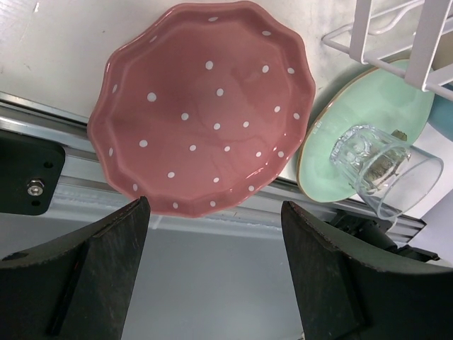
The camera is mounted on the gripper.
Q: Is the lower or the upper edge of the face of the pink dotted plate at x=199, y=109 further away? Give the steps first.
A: Normal (right, down, forward): (0.40, 0.58, -0.71)
Result: Lower.
